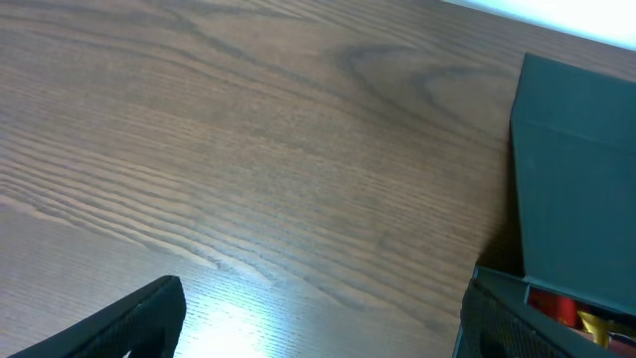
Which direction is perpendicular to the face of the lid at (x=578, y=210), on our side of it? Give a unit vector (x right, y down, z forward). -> x=0.12, y=-0.53, z=-0.84
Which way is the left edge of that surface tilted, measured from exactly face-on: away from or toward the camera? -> toward the camera
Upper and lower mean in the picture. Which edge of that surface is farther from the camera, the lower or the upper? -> the upper edge
